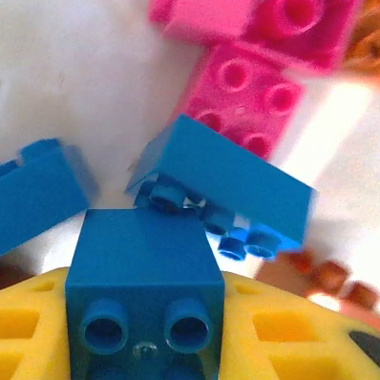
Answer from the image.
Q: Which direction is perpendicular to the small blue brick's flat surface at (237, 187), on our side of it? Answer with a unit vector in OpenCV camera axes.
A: (0.35, -0.09, -0.93)
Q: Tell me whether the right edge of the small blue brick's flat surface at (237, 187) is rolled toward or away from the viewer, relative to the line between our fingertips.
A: away
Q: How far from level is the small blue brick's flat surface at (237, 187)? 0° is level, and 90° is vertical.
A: 22°
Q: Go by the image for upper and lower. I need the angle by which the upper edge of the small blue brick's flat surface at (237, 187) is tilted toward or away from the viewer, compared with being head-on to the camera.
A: away by 6°
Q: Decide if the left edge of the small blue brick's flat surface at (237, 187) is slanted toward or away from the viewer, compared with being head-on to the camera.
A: toward
